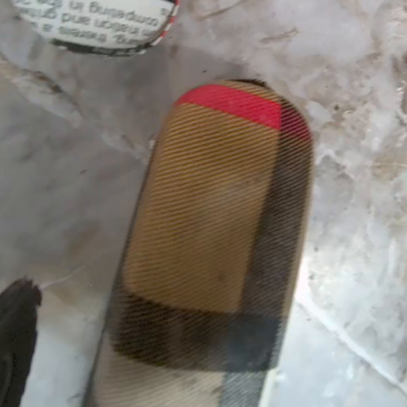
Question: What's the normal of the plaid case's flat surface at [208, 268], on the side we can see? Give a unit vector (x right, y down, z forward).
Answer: [0.17, 0.23, -0.96]

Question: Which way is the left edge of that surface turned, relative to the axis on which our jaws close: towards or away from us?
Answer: towards us

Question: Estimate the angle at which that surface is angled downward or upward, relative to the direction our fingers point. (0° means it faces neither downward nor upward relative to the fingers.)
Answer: 30 deg upward

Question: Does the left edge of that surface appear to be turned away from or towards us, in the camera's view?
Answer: towards us

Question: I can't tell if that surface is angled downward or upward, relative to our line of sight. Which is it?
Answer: downward

